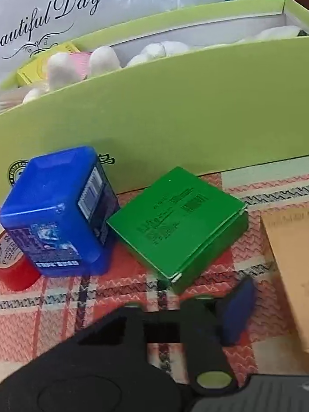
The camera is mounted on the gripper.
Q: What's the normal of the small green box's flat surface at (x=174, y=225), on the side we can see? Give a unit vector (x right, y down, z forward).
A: x=-0.28, y=-0.68, z=-0.67
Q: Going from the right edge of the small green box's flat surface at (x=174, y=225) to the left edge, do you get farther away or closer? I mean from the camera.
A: Farther away.
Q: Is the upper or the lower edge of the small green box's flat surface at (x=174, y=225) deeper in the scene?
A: The upper edge.
